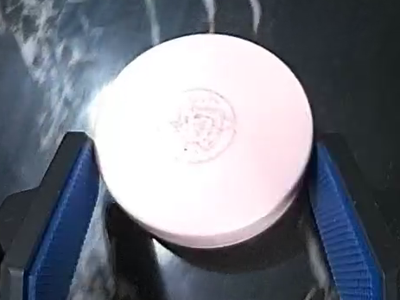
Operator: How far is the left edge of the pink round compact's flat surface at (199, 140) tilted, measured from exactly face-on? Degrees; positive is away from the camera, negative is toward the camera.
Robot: 7
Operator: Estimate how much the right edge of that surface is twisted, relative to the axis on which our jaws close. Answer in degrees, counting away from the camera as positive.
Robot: -6
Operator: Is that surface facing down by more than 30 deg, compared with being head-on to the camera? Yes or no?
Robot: No
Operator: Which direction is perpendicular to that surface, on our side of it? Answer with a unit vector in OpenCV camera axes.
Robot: x=-0.11, y=-0.33, z=-0.94
